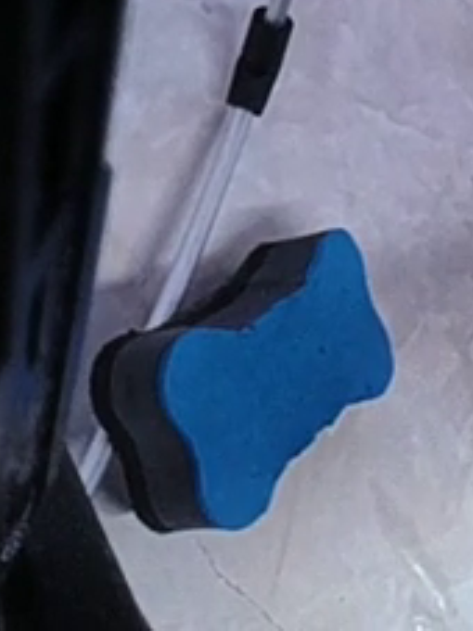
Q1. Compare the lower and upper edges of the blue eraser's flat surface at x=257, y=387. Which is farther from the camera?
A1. upper

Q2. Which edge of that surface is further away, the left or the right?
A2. right

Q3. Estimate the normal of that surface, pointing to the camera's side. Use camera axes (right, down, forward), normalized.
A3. (0.70, -0.23, -0.67)

